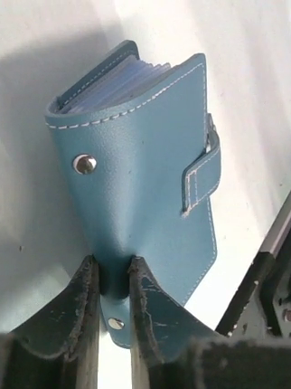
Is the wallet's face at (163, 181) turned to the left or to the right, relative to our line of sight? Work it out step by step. Normal (right, down, forward): x=0.82, y=0.24, z=-0.53
Result: To the right
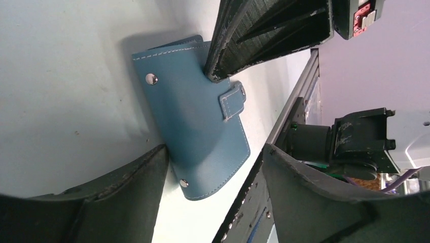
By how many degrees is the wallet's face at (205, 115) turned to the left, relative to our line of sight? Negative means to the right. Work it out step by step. Normal (right, down, forward): x=0.75, y=0.01, z=-0.66
Result: -46
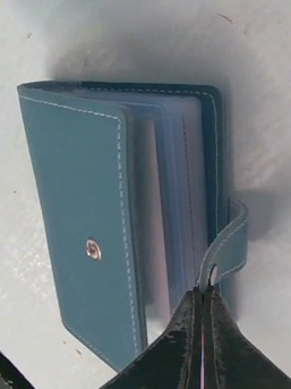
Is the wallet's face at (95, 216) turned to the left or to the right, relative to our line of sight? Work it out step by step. Normal (right, down, forward): x=-0.78, y=0.19, z=-0.60
Result: To the left
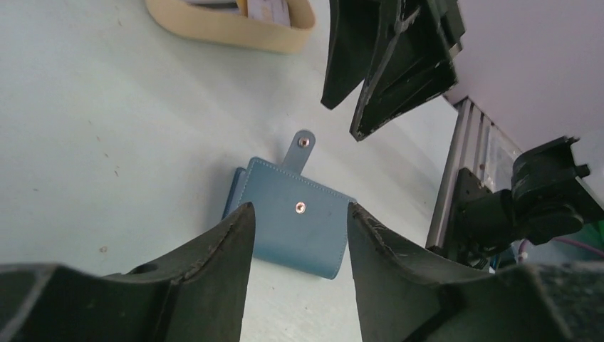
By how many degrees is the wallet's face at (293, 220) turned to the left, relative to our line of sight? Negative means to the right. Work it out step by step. Normal (right, down, forward): x=0.39, y=-0.10, z=-0.92
Result: -21
